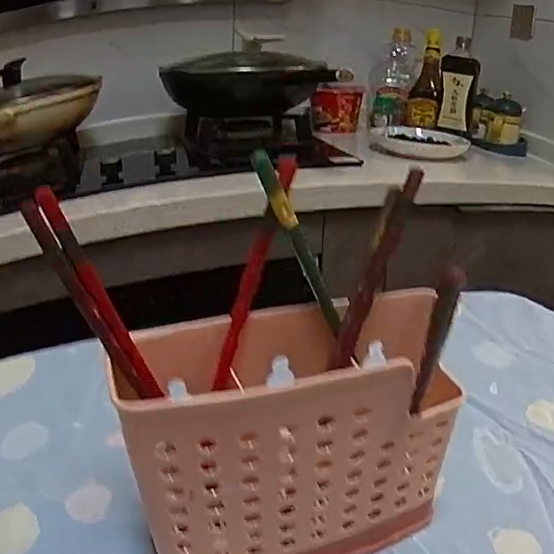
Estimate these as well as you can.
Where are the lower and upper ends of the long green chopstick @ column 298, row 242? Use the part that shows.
column 339, row 334 and column 255, row 150

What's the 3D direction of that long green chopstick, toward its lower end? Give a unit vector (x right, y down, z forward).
x=0.39, y=0.78, z=0.48

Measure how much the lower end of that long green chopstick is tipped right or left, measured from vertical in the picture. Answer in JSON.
{"direction": "right", "degrees": 24}

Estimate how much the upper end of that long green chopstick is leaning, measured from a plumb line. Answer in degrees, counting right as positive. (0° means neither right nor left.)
-23

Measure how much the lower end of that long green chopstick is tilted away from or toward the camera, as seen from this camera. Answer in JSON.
{"direction": "away", "degrees": 27}

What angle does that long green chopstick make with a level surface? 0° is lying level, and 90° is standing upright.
66 degrees

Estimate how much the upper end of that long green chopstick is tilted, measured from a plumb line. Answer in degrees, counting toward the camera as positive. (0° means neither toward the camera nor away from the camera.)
8

